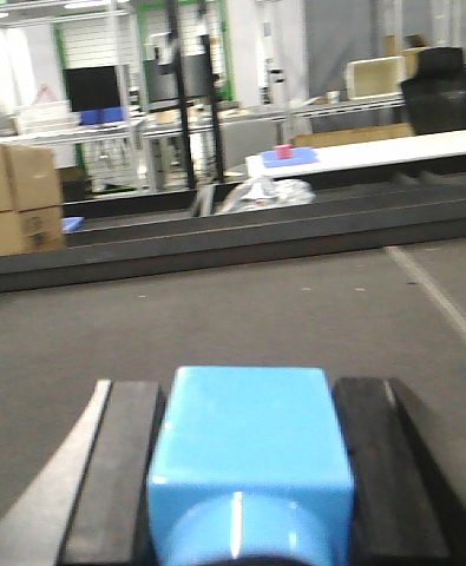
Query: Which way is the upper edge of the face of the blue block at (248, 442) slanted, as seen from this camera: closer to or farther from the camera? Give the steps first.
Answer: Normal (right, down, forward): (0.07, -0.92, -0.39)
Result: Farther.
